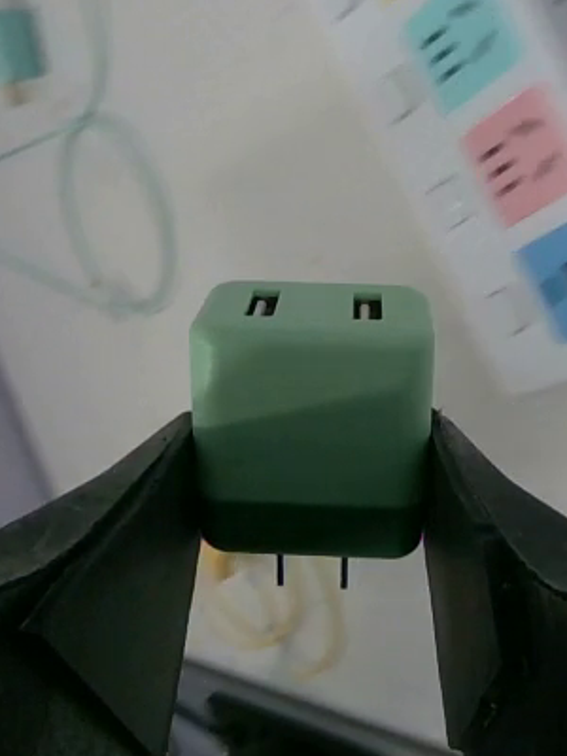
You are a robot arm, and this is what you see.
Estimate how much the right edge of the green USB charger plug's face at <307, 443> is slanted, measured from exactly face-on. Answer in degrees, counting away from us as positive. -4
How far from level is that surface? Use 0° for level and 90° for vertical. 43 degrees
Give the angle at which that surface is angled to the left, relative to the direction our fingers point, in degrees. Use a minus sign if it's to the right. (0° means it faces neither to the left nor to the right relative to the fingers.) 1
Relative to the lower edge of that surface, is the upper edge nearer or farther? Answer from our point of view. Nearer
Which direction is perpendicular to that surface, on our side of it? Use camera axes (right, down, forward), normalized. (-0.10, 0.36, -0.93)
